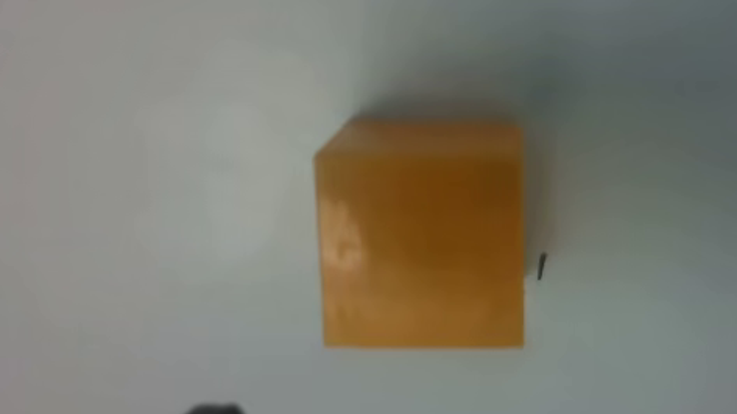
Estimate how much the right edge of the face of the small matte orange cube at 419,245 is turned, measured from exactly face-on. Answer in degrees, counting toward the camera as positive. 4
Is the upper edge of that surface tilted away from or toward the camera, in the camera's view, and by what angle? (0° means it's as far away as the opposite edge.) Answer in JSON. {"direction": "toward", "degrees": 16}
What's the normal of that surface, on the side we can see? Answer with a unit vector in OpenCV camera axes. [-0.13, 0.23, -0.96]
